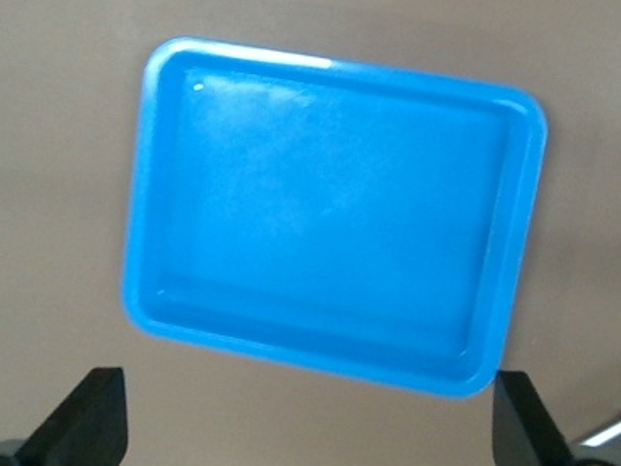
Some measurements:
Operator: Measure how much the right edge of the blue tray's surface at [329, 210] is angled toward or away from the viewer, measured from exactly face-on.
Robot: toward by 8 degrees
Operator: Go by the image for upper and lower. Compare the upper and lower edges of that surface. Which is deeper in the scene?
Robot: lower
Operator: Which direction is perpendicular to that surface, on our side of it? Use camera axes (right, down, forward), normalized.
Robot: [-0.17, 0.23, -0.96]
